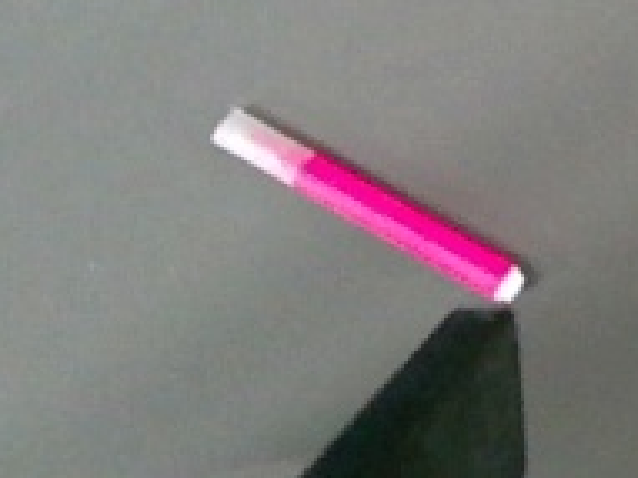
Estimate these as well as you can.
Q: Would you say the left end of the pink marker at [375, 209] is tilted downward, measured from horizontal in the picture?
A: no
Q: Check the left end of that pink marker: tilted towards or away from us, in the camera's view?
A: away
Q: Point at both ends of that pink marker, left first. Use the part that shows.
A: [220, 123] and [521, 290]
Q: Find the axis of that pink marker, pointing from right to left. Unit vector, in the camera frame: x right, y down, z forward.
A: [-0.83, -0.52, 0.22]
